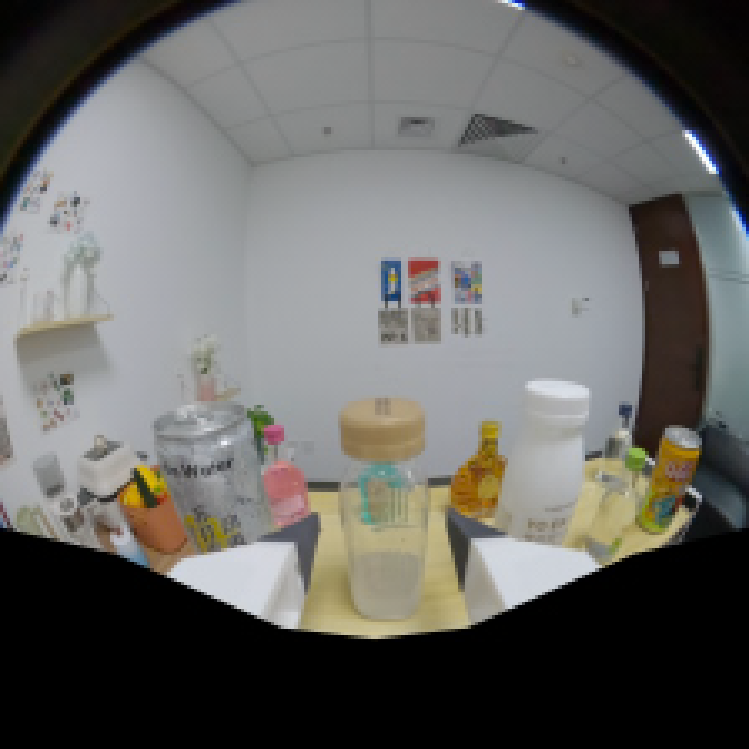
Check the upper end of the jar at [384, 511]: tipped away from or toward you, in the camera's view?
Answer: Toward me.
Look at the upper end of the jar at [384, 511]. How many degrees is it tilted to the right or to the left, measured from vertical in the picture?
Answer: To the left by 2 degrees.
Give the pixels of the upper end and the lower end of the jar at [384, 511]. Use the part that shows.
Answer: [380, 400] and [388, 617]
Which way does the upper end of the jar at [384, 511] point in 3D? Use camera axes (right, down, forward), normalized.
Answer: (-0.04, -0.99, -0.13)
